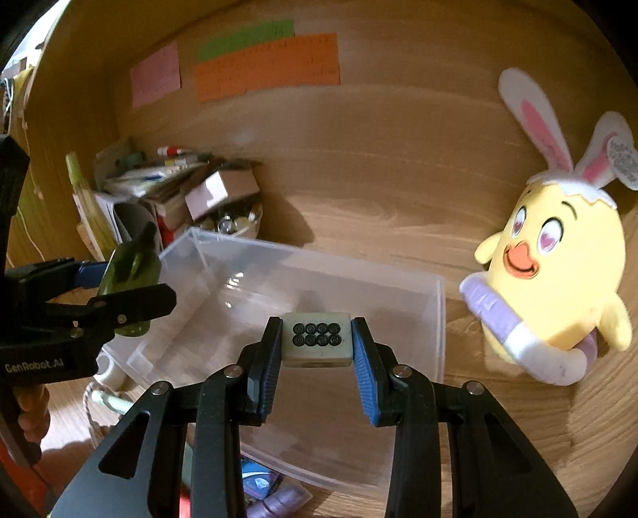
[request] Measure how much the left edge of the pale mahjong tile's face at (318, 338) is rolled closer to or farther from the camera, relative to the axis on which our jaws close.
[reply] 0°.
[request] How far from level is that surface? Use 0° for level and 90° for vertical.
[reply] 12°.
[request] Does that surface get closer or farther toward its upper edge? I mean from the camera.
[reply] Farther.
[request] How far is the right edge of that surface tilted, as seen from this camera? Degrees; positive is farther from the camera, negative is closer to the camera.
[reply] 1
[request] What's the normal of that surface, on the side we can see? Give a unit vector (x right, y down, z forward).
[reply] [0.01, -0.64, -0.77]
